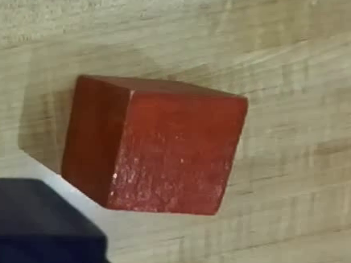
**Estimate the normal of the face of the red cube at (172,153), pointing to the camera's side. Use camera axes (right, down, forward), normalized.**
x=0.47, y=0.25, z=-0.85

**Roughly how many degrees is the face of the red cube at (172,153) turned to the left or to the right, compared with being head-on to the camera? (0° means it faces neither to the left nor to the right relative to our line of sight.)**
29 deg right

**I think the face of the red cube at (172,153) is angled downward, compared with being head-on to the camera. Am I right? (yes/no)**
Yes

